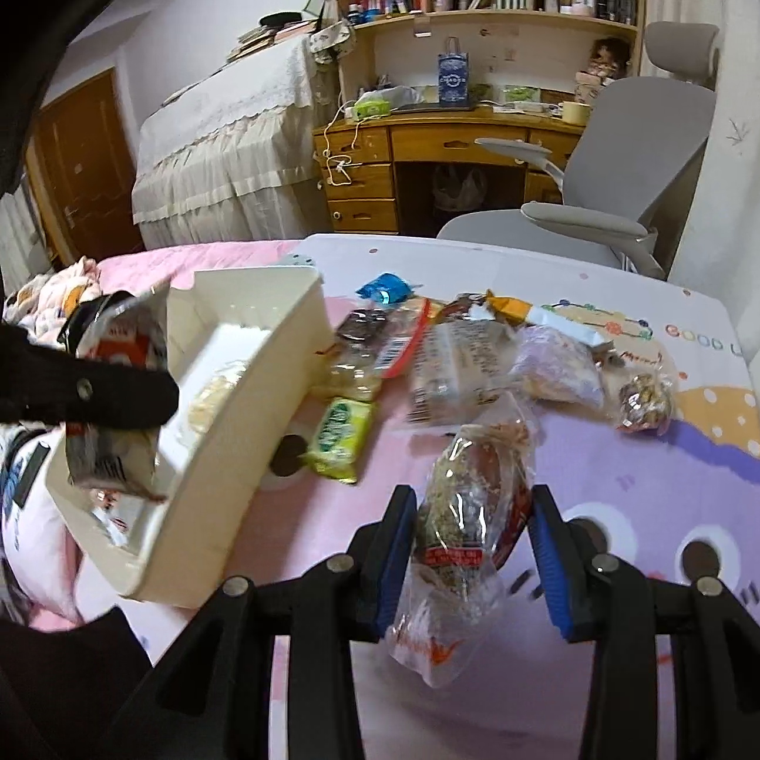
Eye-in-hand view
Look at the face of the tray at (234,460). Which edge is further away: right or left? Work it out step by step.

Normal (right, down, forward): [0.92, 0.21, -0.34]
Result: The right edge.

